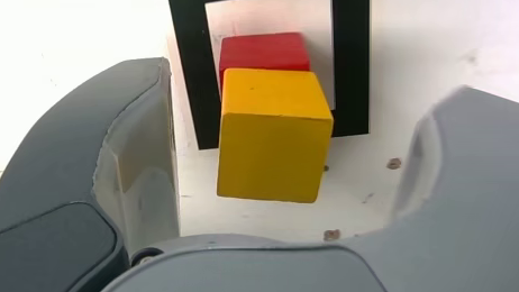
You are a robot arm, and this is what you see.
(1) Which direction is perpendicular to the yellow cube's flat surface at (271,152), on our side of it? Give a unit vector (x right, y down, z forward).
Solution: [0.02, 0.56, -0.83]
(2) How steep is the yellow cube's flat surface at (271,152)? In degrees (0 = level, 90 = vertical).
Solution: 1 degree
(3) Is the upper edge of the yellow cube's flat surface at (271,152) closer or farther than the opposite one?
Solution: Closer
